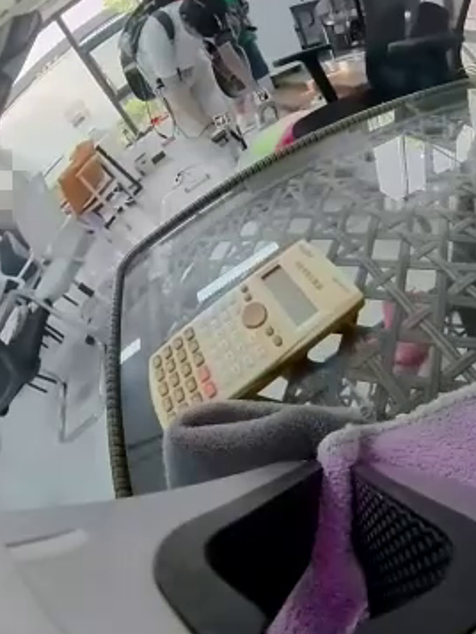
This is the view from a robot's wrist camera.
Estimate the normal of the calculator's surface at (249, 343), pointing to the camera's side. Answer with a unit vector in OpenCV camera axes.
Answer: x=-0.53, y=-0.49, z=-0.69
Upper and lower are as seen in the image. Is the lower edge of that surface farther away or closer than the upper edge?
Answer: closer
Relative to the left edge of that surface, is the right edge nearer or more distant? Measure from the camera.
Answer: nearer
